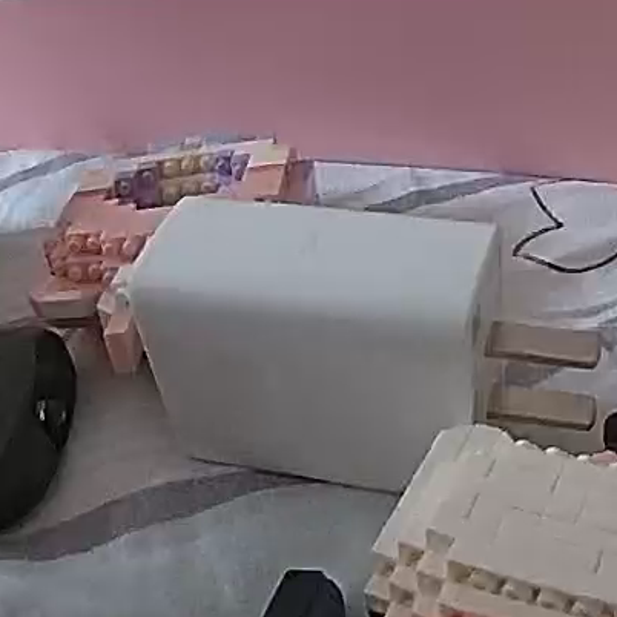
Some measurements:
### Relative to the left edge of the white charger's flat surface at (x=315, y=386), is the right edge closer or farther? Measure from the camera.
Closer

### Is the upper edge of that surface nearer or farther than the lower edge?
Nearer

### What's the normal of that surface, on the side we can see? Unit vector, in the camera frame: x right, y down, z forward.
x=-0.36, y=0.57, z=-0.74

